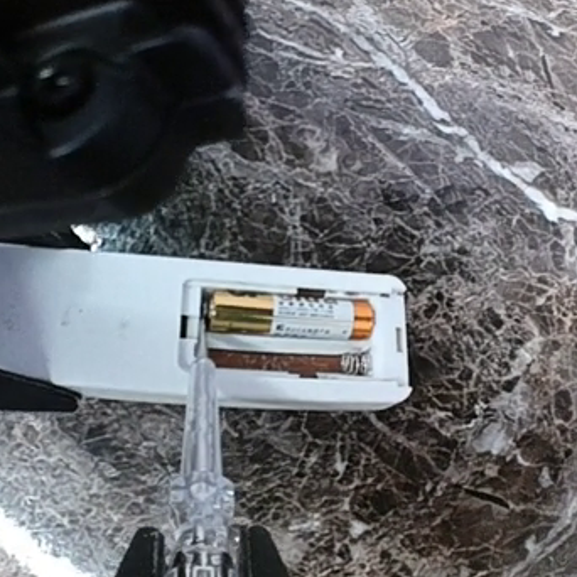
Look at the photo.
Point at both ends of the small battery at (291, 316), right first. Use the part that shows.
(375, 321) and (207, 311)
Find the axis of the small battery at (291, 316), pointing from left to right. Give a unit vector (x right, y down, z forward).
x=0.97, y=0.07, z=0.23
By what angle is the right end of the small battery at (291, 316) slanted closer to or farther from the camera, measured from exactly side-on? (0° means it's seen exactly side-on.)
Farther from the camera by 14 deg.
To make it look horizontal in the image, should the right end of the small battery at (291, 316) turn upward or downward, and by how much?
Turn it upward by 3 deg.
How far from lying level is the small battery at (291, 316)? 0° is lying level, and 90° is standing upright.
12 deg.
